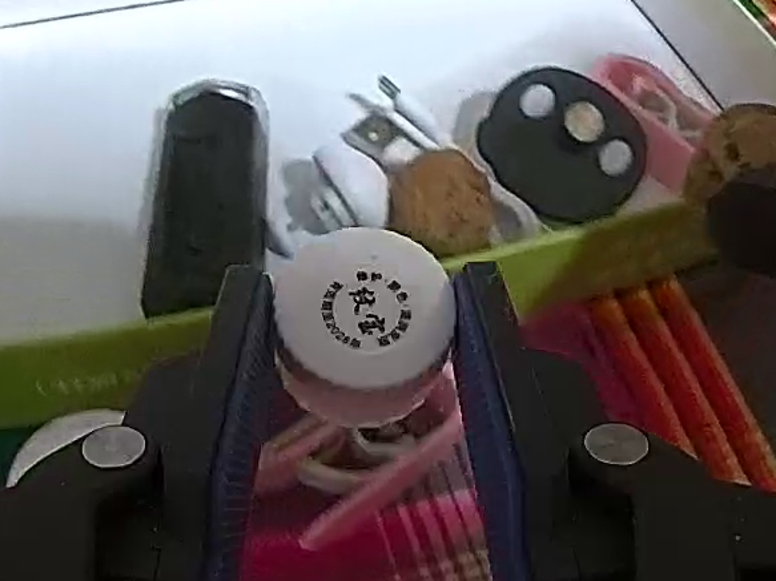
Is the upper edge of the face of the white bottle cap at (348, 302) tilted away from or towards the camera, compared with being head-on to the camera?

Away from the camera.

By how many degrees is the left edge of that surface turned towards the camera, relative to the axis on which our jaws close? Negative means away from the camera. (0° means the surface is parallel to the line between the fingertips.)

1

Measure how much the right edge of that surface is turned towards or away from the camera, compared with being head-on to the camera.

Away from the camera by 1 degree.

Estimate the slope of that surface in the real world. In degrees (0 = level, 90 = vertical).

8 degrees.

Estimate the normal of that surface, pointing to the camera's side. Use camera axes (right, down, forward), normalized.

[0.06, -0.43, -0.90]

